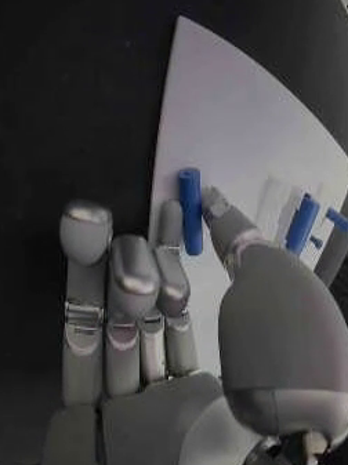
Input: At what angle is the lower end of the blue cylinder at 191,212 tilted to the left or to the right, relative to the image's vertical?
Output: 4° to the right
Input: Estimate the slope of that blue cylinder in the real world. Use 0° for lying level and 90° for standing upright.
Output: 11°
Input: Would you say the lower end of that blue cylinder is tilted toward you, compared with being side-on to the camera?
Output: no
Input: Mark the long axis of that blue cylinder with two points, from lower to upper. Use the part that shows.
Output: 194,254 and 188,168
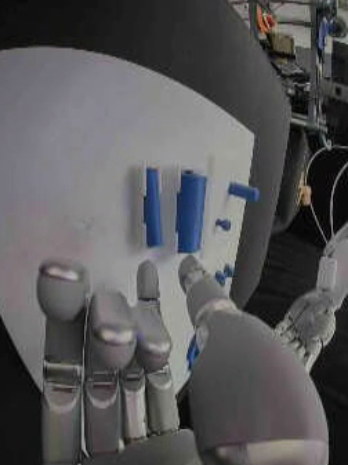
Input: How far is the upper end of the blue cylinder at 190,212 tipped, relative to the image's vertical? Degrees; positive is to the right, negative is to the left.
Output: 5
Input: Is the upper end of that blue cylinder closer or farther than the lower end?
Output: closer
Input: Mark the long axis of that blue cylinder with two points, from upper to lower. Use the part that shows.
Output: 193,171 and 186,253
